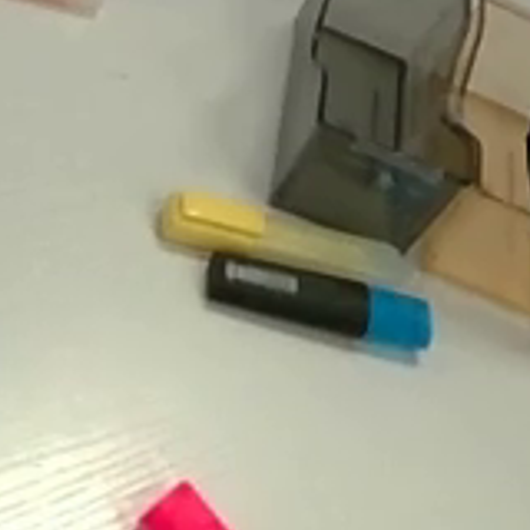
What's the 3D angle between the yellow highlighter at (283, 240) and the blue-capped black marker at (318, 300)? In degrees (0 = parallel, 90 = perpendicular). 14°
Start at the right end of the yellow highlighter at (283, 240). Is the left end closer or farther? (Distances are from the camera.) closer
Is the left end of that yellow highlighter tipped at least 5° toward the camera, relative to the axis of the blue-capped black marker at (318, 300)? yes
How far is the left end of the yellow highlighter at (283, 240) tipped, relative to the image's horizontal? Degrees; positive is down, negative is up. -14
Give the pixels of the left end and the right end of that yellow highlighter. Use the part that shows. (162, 210) and (406, 269)
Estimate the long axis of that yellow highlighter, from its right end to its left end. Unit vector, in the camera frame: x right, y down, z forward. (-0.85, -0.19, -0.50)
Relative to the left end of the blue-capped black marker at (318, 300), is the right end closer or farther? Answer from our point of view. farther
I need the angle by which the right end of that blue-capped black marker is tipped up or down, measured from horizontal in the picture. down by 13°
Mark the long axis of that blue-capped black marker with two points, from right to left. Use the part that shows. (432, 327) and (206, 274)
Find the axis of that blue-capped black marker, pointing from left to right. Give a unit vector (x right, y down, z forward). (0.93, 0.22, 0.28)
